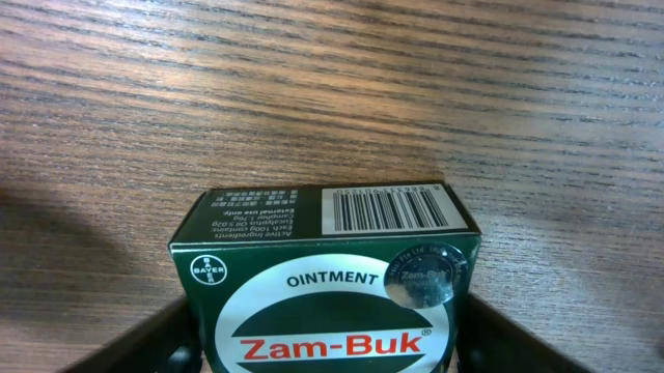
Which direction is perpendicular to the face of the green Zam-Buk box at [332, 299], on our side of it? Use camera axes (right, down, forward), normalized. x=0.01, y=0.40, z=-0.92
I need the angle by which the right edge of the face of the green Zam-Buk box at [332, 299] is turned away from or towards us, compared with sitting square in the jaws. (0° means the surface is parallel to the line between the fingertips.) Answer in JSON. {"direction": "away", "degrees": 1}
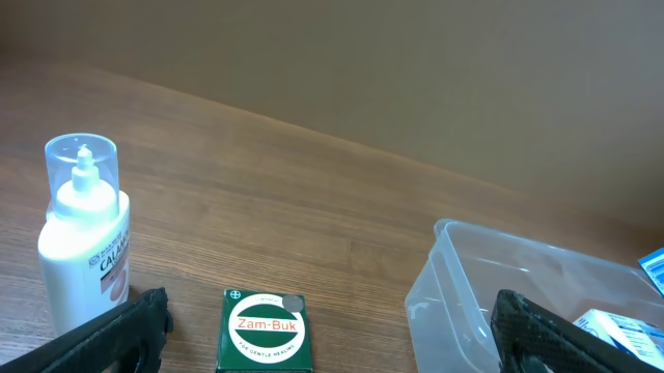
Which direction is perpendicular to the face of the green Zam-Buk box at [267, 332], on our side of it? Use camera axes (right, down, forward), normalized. x=0.32, y=-0.80, z=-0.51
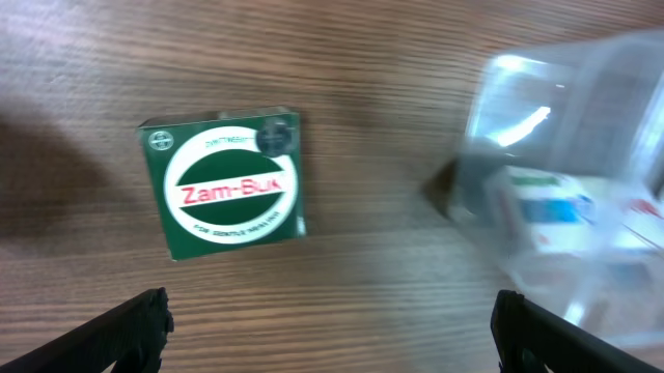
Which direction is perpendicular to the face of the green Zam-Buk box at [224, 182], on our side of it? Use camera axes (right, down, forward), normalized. x=0.28, y=0.34, z=-0.90
